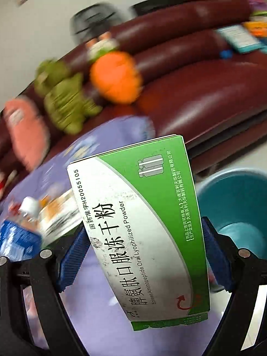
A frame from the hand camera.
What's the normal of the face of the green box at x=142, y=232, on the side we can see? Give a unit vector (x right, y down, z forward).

[-0.14, 0.09, -0.99]

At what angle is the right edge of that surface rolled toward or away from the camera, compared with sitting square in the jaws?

4 degrees toward.

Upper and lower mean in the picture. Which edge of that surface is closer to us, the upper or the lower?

Upper.

